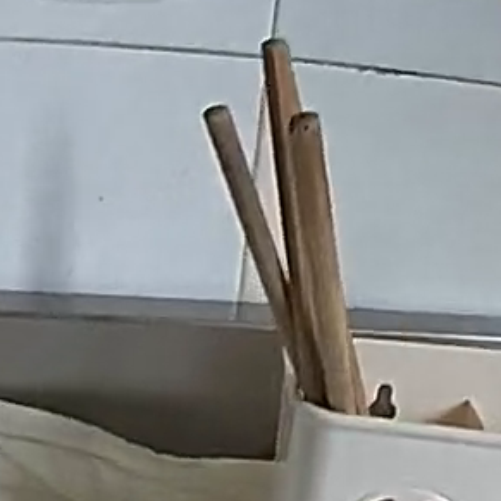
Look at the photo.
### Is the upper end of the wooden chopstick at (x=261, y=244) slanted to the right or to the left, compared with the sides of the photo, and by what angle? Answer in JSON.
{"direction": "left", "degrees": 18}

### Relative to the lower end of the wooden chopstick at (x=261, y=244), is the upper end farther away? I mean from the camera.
no

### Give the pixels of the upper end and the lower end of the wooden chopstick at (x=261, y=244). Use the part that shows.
(x=214, y=105) and (x=307, y=383)

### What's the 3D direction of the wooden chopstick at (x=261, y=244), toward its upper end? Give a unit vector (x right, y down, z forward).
x=-0.29, y=-0.84, z=-0.47

